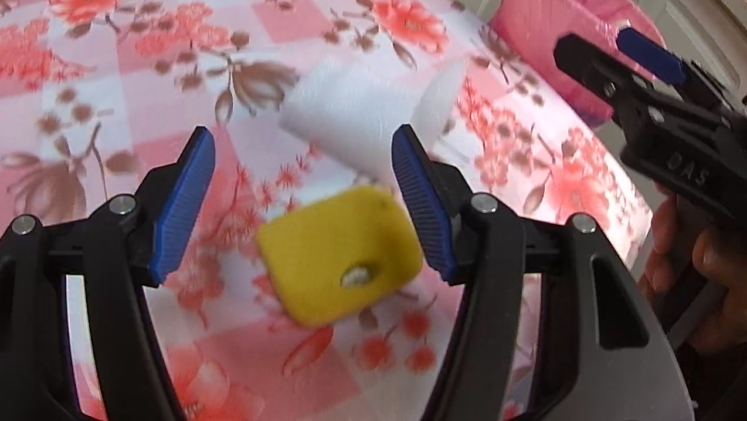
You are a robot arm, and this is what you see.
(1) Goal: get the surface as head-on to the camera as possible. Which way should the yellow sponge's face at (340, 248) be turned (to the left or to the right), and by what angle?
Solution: turn it 16° left
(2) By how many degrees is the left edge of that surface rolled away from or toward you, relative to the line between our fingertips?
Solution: 9° toward
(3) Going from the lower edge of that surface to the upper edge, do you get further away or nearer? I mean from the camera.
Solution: further away
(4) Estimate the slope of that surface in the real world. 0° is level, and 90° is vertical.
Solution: 2°
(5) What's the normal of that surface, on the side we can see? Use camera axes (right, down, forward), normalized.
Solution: [0.32, -0.43, -0.85]
